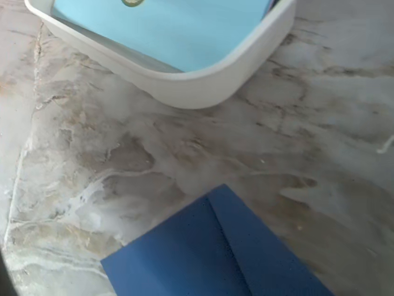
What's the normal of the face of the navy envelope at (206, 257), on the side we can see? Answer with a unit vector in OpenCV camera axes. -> x=-0.11, y=-0.41, z=-0.91
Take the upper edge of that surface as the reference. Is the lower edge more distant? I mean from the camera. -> nope
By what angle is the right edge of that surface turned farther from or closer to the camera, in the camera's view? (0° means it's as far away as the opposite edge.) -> closer by 6 degrees
